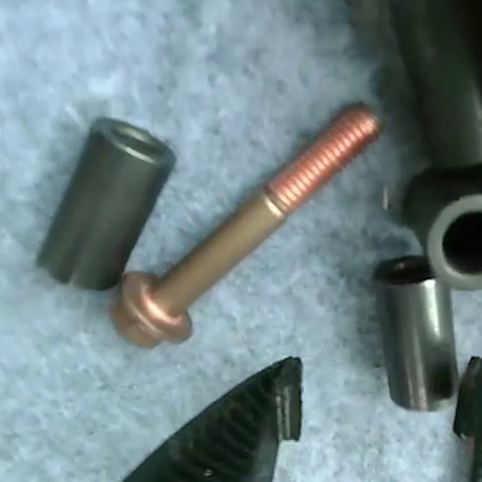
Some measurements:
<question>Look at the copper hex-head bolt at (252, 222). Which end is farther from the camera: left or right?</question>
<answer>The left end.</answer>
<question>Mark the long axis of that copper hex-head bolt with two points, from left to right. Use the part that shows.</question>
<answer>(124, 336) and (374, 113)</answer>
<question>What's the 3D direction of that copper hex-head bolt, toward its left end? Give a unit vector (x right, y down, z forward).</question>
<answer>x=-0.71, y=0.65, z=0.26</answer>
